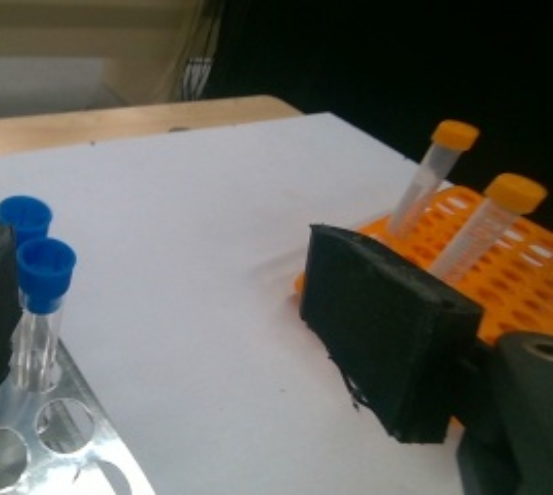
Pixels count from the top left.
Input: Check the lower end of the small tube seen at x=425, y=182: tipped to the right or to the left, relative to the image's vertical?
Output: Left.
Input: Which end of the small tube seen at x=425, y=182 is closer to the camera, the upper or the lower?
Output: Upper.
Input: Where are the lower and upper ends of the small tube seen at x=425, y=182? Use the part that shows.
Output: x=392, y=236 and x=462, y=123
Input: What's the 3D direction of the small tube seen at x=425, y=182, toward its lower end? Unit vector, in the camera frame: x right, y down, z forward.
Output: x=-0.32, y=0.79, z=0.52
